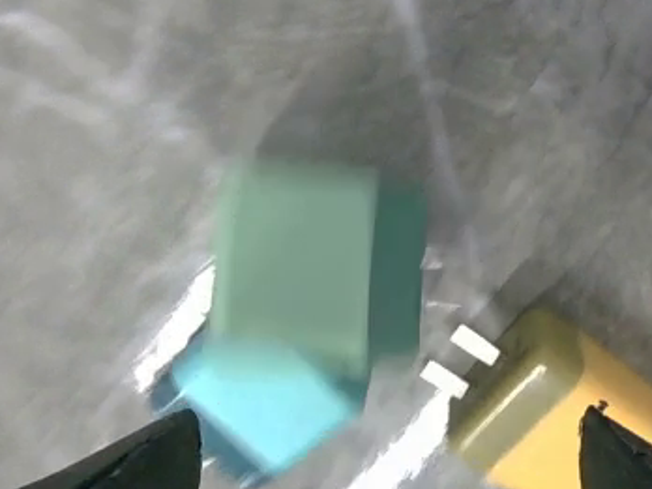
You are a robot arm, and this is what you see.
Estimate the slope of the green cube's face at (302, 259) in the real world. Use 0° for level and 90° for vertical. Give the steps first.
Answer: Normal (right, down, forward): [-0.18, -0.12, -0.98]
Up: [-0.20, 0.36, -0.91]
Result: 28°
